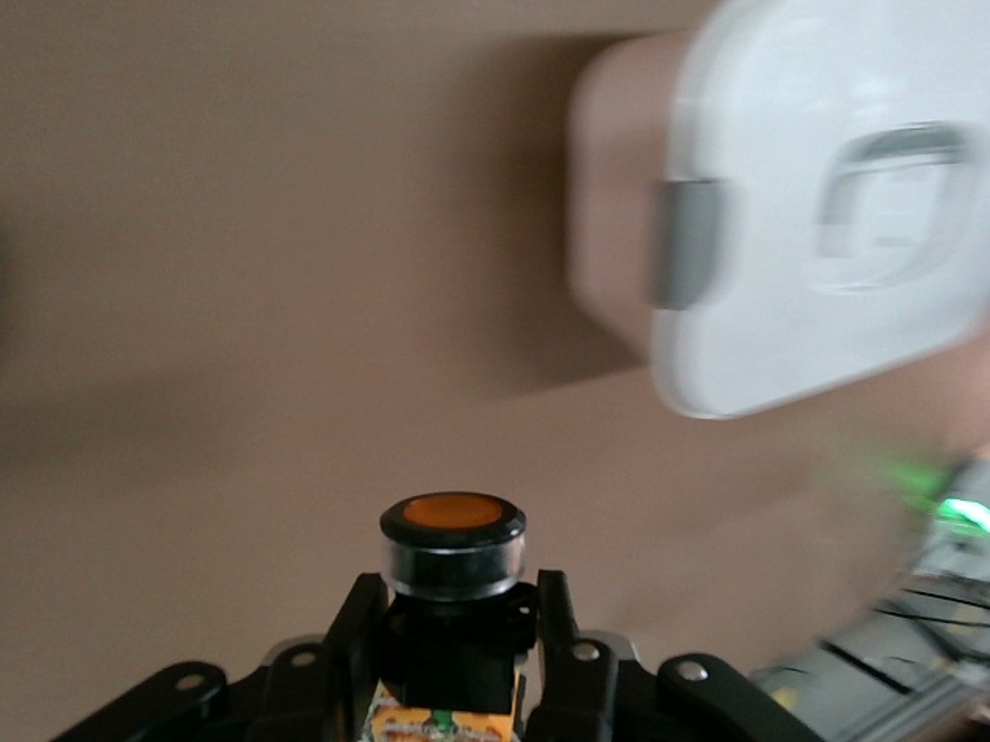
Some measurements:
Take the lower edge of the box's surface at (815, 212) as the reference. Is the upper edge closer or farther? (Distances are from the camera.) Closer
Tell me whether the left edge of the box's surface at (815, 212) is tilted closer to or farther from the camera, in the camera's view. Closer
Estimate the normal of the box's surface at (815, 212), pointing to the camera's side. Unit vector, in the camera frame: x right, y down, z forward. (0.45, 0.39, -0.80)
